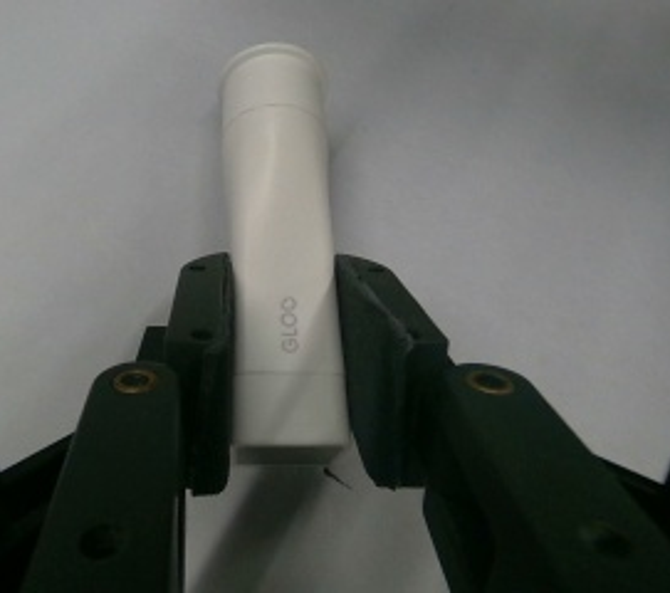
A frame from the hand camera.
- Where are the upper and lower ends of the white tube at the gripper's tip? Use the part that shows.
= [268, 44] and [295, 464]
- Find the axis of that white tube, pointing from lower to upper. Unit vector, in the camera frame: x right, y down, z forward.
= (-0.09, -0.95, 0.31)
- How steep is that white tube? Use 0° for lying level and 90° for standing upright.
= 11 degrees
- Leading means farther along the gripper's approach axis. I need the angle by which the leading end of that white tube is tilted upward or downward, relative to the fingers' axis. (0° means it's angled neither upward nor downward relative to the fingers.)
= up by 54 degrees
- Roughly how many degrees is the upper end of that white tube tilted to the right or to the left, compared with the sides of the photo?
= left by 4 degrees
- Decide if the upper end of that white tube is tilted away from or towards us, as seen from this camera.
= away
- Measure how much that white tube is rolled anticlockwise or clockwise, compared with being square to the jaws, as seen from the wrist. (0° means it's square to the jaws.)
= anticlockwise by 2 degrees
